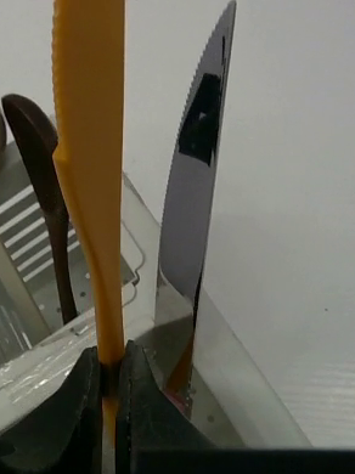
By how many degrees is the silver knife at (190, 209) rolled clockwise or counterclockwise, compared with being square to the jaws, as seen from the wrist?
5° CW
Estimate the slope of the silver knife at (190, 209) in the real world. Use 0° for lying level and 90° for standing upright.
48°
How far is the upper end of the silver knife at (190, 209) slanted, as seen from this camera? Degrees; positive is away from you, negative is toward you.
-30
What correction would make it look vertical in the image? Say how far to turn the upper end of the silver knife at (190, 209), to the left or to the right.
turn it 8° left
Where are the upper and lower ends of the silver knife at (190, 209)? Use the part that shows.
(220, 0) and (163, 391)
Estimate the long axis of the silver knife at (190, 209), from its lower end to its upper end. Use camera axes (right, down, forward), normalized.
x=0.11, y=-0.87, z=-0.48
